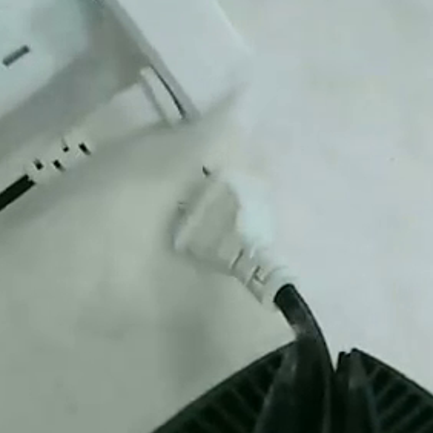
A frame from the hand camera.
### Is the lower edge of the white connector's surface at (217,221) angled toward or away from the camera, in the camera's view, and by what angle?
25 degrees toward.

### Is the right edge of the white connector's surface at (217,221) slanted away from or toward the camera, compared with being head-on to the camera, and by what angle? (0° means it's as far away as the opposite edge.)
11 degrees toward.

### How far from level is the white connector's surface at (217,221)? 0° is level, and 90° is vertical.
2 degrees.

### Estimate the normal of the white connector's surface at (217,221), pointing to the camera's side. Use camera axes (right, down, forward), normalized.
x=-0.18, y=-0.42, z=-0.89

